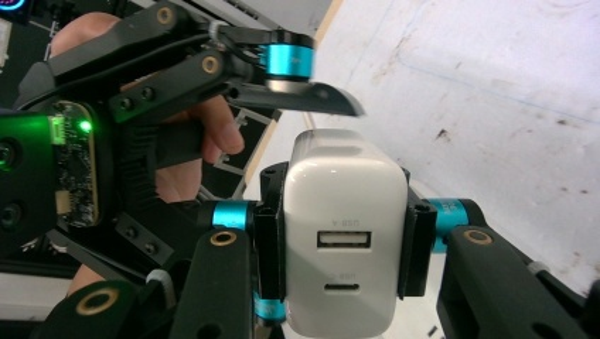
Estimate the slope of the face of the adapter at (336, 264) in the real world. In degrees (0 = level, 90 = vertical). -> 65°
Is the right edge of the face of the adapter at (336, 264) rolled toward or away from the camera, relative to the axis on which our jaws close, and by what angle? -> toward by 2°
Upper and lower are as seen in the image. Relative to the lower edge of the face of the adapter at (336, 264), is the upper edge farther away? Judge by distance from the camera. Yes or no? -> no
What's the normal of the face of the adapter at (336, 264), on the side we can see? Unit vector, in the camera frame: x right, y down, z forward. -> (-0.03, 0.23, -0.97)
